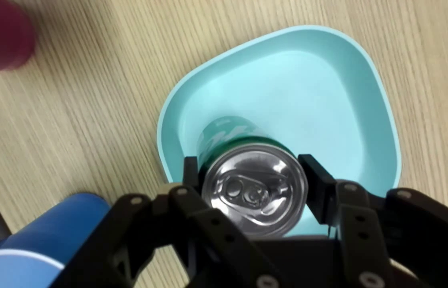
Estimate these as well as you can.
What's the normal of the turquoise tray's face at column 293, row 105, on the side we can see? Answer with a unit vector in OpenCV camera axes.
x=0.12, y=0.23, z=-0.97

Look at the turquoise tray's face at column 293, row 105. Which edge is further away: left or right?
right

